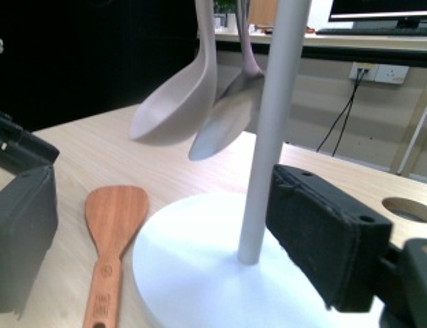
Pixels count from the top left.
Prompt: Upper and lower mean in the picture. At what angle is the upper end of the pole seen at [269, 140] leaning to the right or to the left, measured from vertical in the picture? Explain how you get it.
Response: Ends: upper [294, 0]; lower [245, 264]
Result: 11 degrees right.

